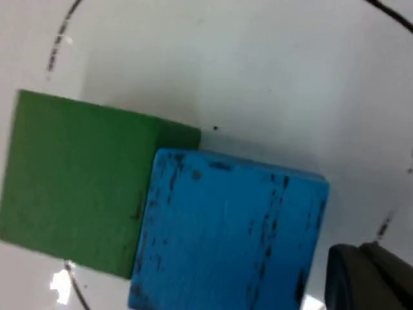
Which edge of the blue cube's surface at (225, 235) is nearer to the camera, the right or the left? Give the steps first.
Normal (right, down, forward): [-0.22, -0.04, -0.98]
Result: The right edge.

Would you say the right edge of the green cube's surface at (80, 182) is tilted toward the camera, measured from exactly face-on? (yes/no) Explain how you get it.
Normal (right, down, forward): [-0.23, -0.02, -0.97]
Result: Yes.

